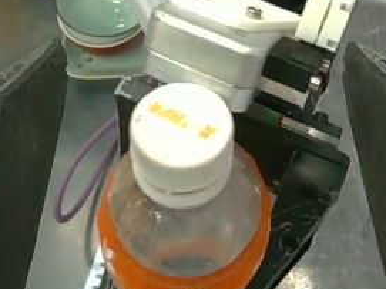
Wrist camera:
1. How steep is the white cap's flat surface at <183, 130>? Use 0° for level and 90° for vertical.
4°
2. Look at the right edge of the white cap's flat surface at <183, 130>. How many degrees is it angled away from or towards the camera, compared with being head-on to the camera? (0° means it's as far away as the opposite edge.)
towards by 3°
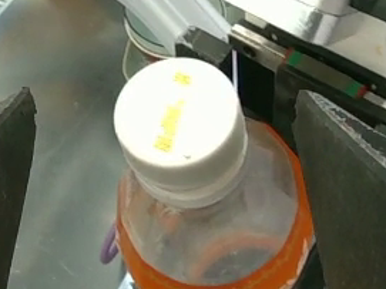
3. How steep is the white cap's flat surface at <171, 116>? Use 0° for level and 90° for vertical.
3°
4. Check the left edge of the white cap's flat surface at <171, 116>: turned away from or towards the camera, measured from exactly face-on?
away
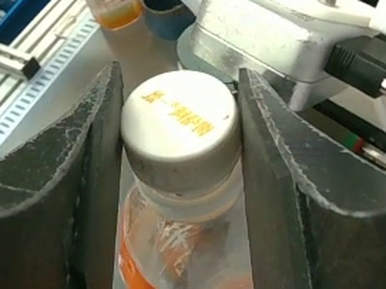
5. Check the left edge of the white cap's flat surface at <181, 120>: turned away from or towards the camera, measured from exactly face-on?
away
